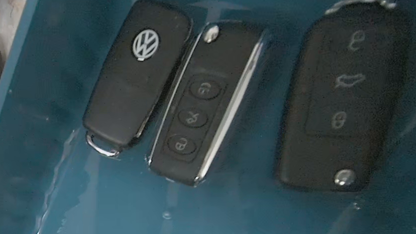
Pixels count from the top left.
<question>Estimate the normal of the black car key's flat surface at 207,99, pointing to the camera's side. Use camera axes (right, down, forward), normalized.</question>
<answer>x=-0.08, y=-0.21, z=-0.97</answer>
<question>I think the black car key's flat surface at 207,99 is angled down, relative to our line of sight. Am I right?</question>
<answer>no</answer>
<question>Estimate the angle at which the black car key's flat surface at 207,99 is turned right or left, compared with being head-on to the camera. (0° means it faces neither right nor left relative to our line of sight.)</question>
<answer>left by 5°</answer>
